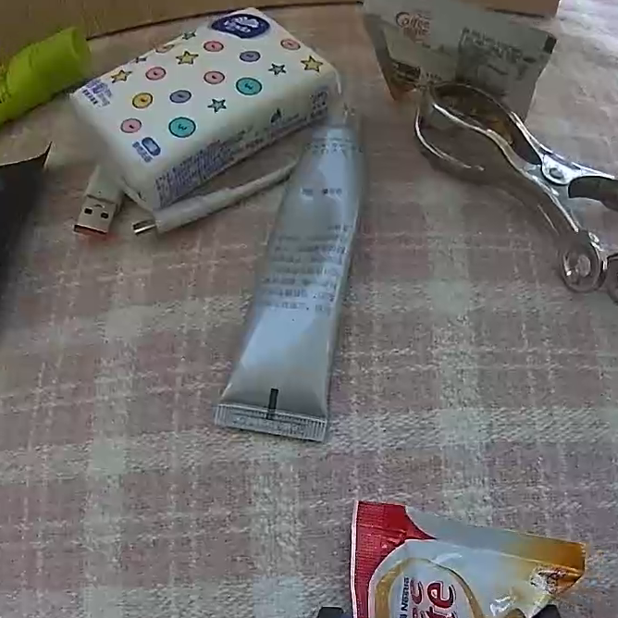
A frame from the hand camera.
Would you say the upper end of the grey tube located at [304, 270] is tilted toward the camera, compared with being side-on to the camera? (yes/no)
no
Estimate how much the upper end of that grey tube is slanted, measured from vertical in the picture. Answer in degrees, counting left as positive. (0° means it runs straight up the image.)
-13
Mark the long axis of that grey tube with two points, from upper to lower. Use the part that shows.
[347, 110] and [271, 434]
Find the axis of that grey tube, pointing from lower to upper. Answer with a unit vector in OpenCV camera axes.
(0.17, -0.89, 0.42)
